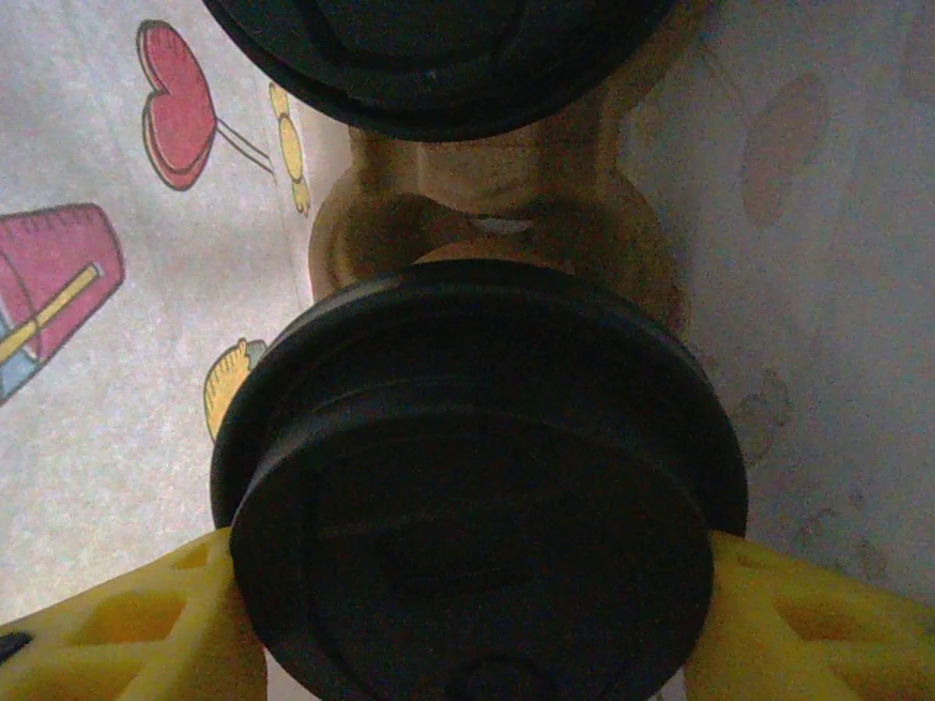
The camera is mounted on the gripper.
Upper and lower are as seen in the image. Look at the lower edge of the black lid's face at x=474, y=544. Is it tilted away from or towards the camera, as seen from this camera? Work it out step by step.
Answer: Normal (right, down, forward): (-0.04, 0.40, -0.91)
Result: Away
